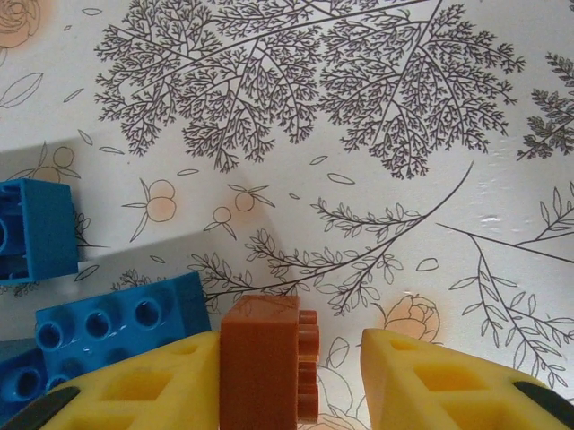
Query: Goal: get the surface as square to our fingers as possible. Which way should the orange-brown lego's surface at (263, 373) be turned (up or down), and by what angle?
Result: Turn it down by 26 degrees.
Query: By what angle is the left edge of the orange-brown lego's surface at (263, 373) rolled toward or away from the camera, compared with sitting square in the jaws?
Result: Away by 3 degrees.
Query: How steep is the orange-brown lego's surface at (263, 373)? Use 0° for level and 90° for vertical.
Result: 5 degrees.
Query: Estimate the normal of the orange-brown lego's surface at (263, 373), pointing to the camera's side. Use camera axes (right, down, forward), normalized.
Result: [-0.07, -0.01, -1.00]
